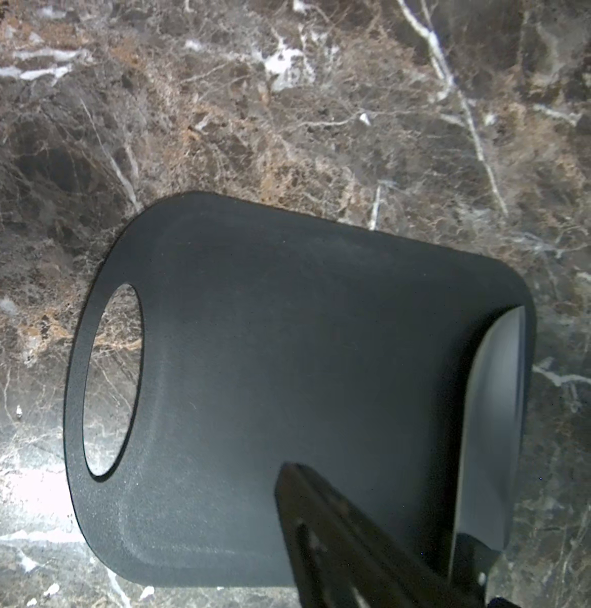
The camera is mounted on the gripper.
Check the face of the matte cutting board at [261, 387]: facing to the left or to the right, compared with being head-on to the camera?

Right

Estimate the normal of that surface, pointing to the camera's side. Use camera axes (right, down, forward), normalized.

x=0.65, y=0.04, z=-0.76

